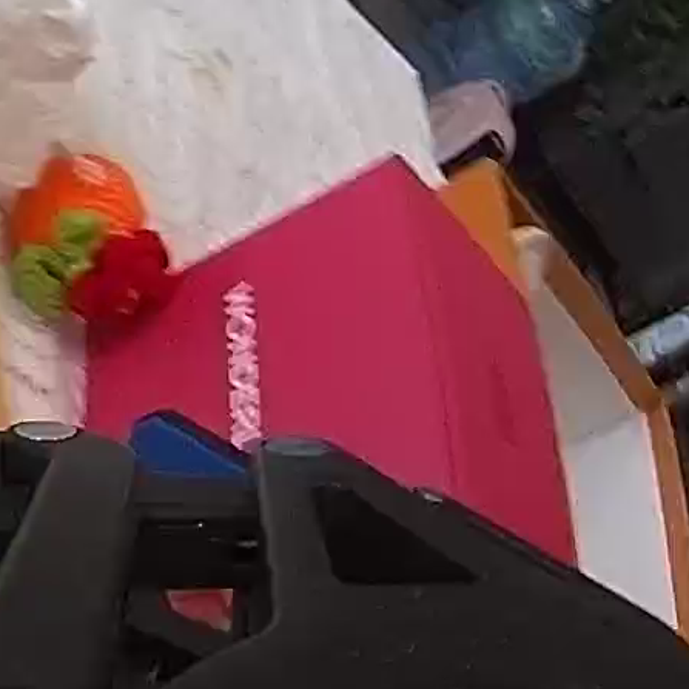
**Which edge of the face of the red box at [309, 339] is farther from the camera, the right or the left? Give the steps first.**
Normal (right, down, forward): (-0.48, -0.39, -0.78)
Result: Left.

